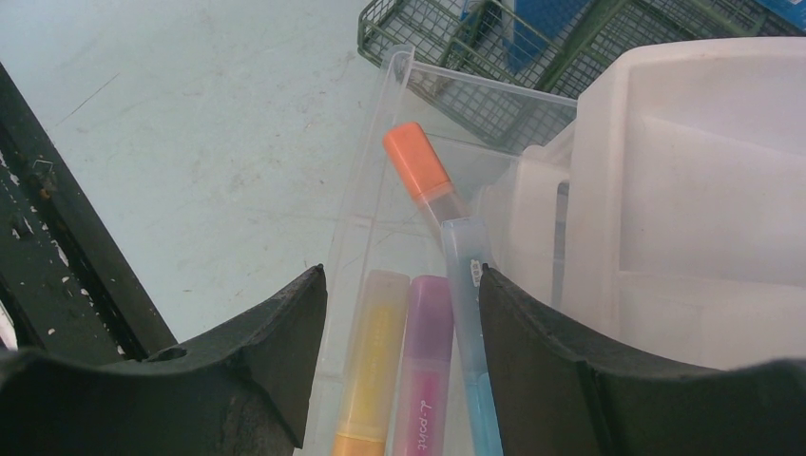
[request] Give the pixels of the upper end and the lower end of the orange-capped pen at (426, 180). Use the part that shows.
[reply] (395, 126) and (455, 233)
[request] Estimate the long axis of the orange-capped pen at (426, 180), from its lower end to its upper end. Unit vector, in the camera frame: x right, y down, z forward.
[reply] x=-0.46, y=-0.87, z=0.17
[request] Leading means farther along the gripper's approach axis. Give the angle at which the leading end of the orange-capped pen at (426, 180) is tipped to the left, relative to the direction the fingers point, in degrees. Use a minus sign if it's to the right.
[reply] 31
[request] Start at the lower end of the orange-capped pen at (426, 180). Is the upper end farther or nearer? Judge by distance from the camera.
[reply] farther
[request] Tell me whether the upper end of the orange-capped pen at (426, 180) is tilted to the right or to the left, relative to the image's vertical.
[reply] left
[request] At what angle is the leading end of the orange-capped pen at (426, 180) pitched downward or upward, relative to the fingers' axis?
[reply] up by 28°
